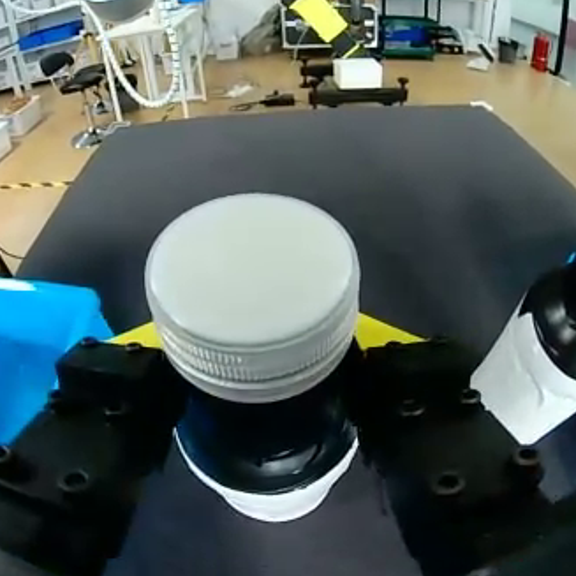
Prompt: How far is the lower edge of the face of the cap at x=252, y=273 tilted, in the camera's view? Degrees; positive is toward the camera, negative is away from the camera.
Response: 31

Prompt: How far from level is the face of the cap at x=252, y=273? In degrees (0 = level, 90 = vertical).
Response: 12 degrees.

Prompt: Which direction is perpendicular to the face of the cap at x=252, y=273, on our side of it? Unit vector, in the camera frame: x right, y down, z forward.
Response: x=0.02, y=-0.48, z=-0.88

